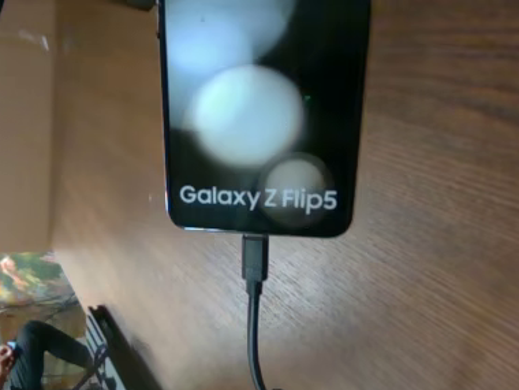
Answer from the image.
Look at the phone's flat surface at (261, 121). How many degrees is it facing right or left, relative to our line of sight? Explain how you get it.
Normal (right, down, forward): x=-0.13, y=0.22, z=-0.97
Result: Left by 7 degrees
